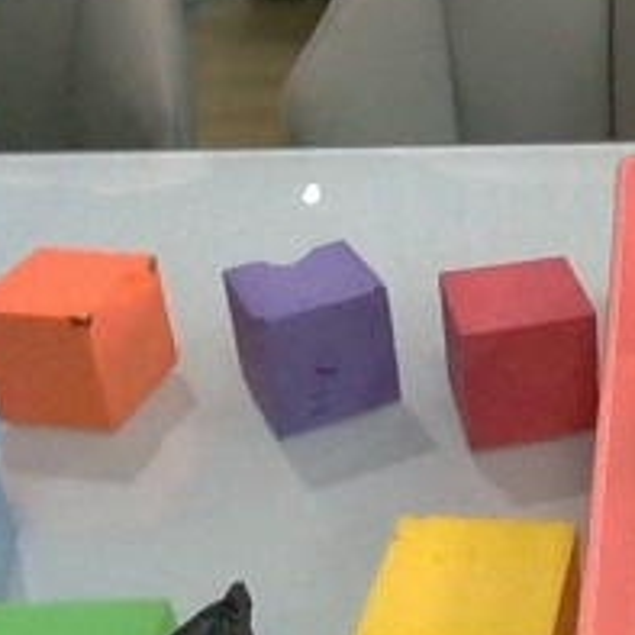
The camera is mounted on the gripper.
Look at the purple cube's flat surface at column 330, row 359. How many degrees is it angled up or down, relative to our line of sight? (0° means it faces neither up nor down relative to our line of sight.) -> 31° down.
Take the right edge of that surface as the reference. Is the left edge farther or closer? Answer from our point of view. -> Closer.
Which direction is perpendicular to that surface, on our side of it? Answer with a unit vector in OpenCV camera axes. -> x=0.31, y=0.46, z=-0.83
